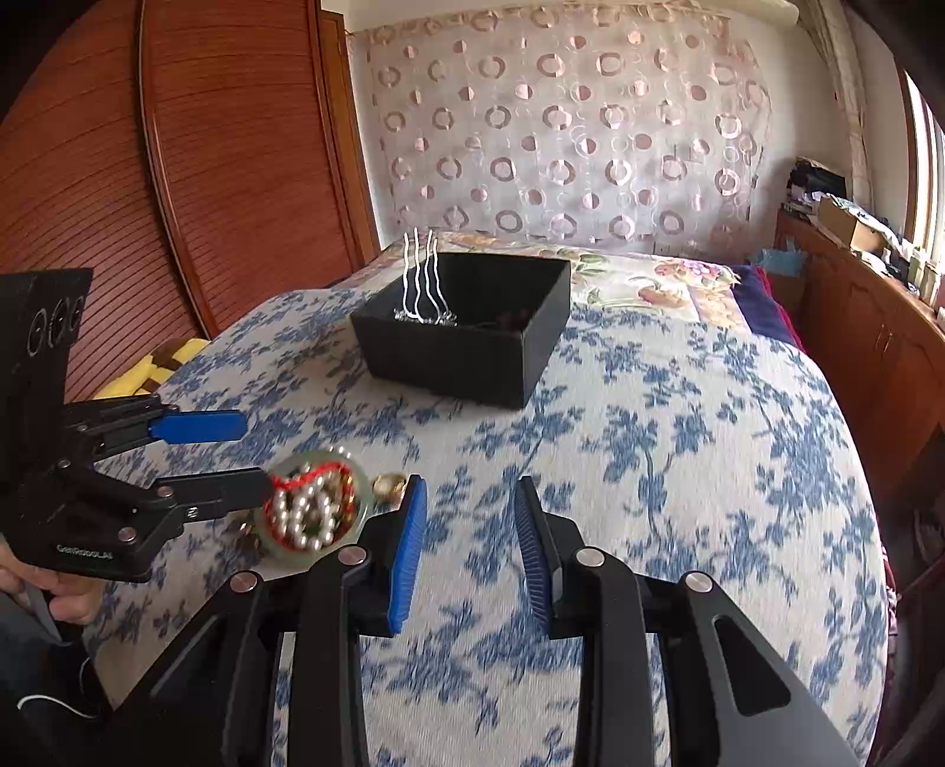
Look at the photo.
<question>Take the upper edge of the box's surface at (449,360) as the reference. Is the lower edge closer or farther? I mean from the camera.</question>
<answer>farther</answer>
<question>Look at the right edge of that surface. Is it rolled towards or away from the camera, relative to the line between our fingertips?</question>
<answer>towards the camera</answer>
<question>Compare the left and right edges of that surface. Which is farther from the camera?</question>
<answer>the left edge</answer>
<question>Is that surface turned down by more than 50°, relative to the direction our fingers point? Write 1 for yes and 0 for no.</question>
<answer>0</answer>
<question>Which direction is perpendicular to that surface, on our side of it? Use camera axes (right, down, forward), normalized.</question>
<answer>[-0.42, 0.60, -0.68]</answer>
